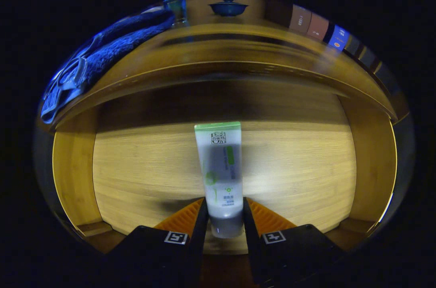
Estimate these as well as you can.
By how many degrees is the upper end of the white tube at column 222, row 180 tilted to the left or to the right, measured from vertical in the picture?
to the left by 7°
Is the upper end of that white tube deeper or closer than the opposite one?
closer
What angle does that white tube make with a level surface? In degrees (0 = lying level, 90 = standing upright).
13°
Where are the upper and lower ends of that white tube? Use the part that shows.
column 216, row 122 and column 229, row 237
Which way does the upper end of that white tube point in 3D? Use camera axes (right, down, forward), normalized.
(-0.09, -0.99, -0.08)
